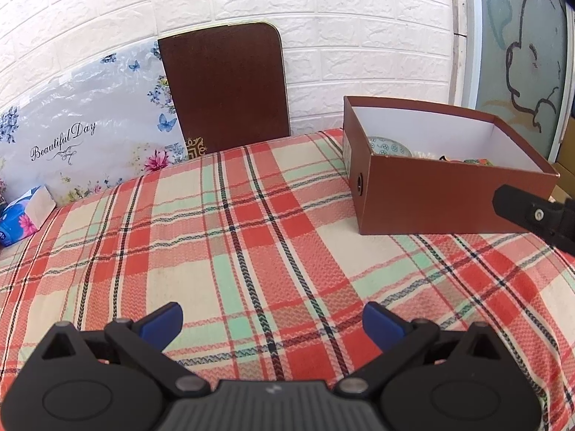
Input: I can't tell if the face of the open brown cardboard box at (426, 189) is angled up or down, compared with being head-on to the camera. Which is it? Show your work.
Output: Normal (right, down, forward): (-0.06, 0.70, -0.71)
Result: down
